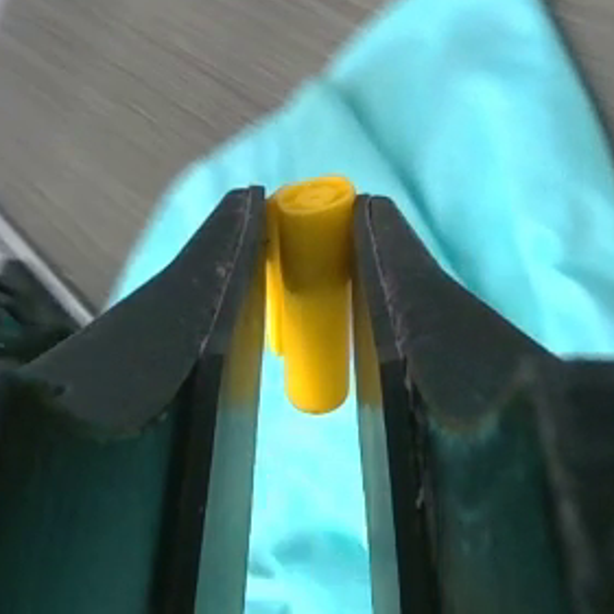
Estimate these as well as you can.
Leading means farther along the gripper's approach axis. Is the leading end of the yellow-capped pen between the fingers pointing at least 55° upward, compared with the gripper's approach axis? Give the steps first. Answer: Ends: upper (x=317, y=178); lower (x=315, y=411)
Axis, lower to upper (right, down, forward): [0.00, -0.75, -0.66]
Fingers: [0.01, -0.89, 0.46]
Result: Yes.
